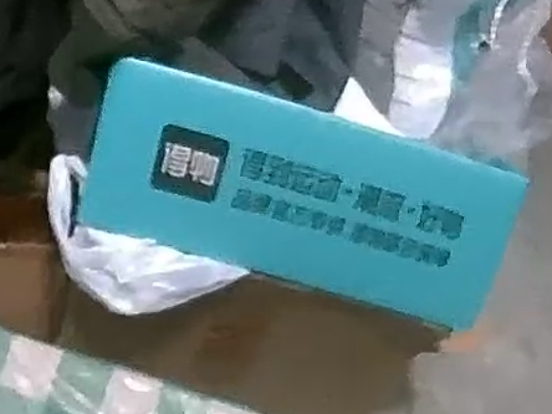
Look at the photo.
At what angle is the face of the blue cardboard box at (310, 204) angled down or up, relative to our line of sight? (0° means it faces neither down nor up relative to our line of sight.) Down by 21 deg.
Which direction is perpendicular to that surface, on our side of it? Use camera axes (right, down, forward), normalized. x=0.07, y=0.36, z=-0.93
